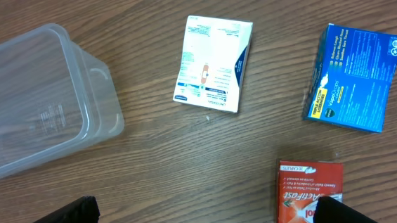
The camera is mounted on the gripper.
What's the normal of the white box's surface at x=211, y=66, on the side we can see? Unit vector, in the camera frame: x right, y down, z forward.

(-0.15, -0.06, -0.99)

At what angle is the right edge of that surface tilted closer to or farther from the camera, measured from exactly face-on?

Closer by 6°.

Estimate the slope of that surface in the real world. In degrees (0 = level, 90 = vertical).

3°.

